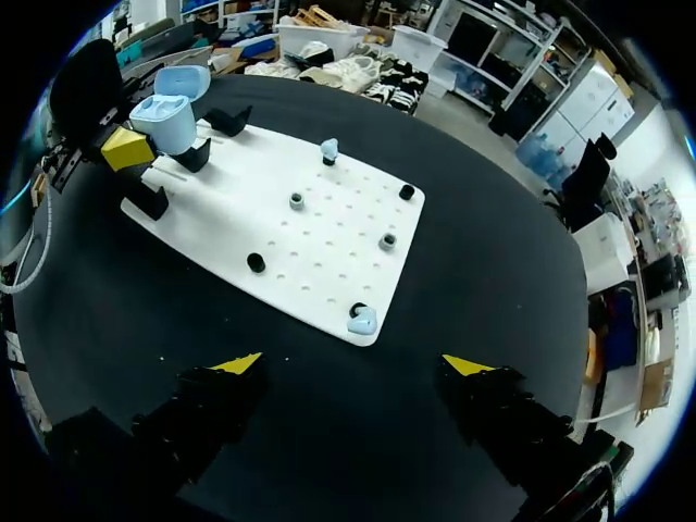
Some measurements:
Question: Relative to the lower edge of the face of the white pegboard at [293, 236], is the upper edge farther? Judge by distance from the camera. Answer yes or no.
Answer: yes

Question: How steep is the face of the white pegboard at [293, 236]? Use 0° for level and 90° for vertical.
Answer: 0 deg

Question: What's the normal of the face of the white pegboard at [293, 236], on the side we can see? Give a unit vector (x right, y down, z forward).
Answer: x=0.17, y=-0.37, z=-0.91

